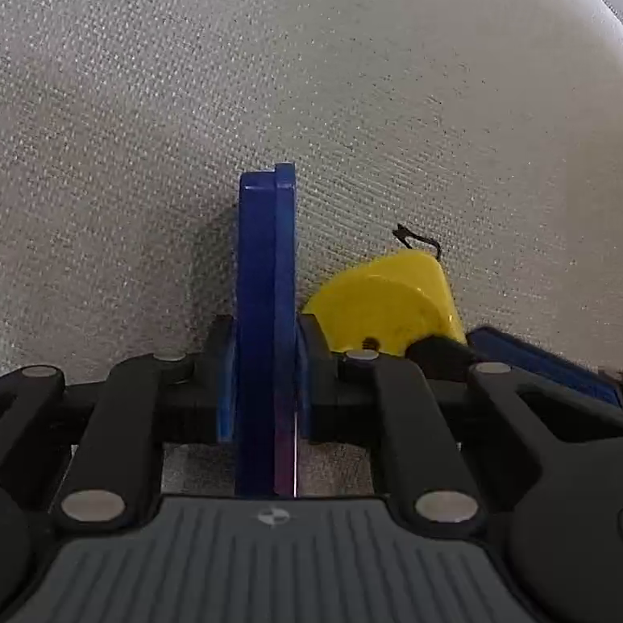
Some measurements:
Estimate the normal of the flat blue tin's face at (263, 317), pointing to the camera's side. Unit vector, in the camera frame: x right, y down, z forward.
[0.02, -0.08, -1.00]
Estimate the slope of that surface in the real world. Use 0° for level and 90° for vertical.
28°
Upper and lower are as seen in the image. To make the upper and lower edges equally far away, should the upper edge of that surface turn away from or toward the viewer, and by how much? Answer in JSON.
{"turn": "toward", "degrees": 4}
